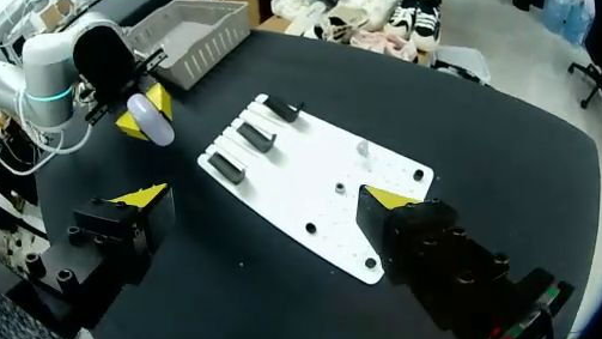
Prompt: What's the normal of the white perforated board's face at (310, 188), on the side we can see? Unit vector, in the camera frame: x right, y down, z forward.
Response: (-0.15, -0.45, -0.88)

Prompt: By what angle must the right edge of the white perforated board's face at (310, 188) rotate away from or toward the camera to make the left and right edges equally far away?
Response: turn it 7° away from the camera

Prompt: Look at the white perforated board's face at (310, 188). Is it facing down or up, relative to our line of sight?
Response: up

